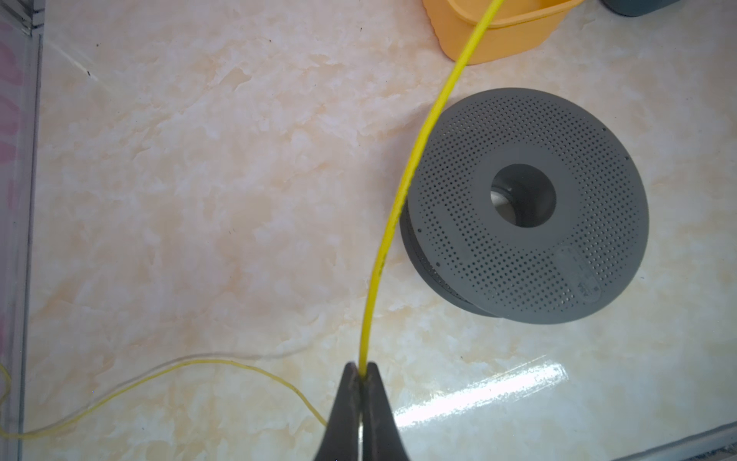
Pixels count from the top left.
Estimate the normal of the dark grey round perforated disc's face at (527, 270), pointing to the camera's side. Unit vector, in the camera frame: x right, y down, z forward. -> (0.00, -0.23, -0.97)
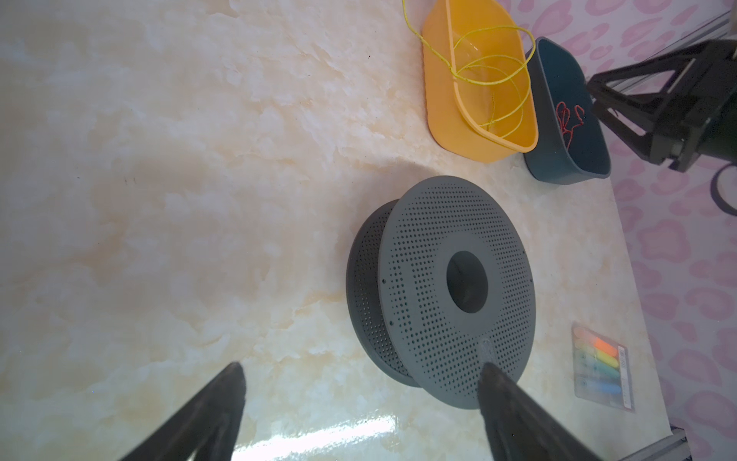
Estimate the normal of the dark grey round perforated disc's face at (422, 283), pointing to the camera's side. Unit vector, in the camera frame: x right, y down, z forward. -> (0.48, -0.23, -0.85)
